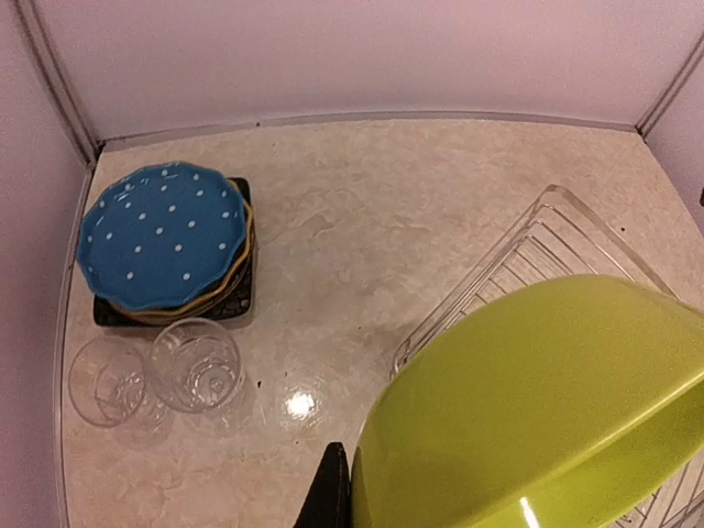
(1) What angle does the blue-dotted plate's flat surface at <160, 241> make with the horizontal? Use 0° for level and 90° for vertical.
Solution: 5°
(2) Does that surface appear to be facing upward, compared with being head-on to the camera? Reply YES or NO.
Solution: YES
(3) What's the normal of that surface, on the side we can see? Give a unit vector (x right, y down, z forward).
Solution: (0.16, -0.52, -0.84)
